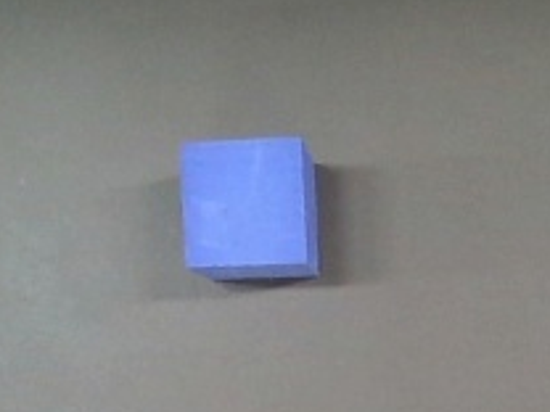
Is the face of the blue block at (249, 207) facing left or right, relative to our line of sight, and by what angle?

9° left

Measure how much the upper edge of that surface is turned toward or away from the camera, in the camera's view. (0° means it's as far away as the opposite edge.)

5° away

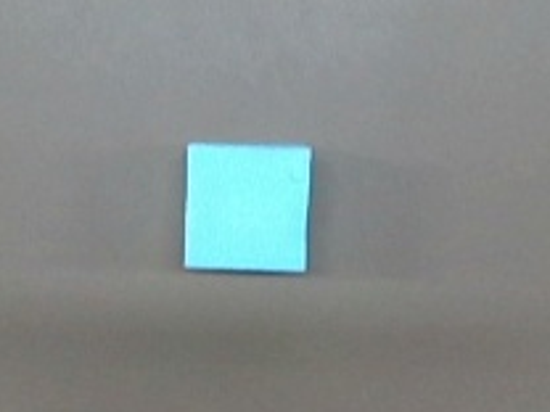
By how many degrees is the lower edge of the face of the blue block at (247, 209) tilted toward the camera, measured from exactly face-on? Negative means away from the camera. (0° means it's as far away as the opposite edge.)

-1

